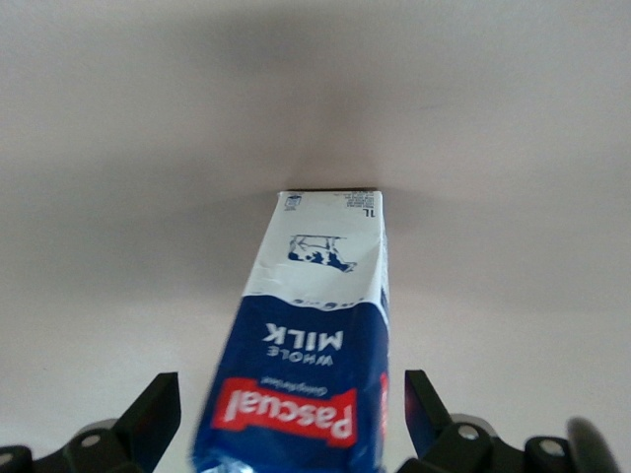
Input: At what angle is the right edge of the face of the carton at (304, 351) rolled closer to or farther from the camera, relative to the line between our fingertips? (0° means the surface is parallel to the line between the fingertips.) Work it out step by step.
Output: Normal (right, down, forward): (-0.03, -0.79, -0.62)
Line between the fingertips: (1.00, -0.01, 0.00)
Result: closer to the camera by 1°
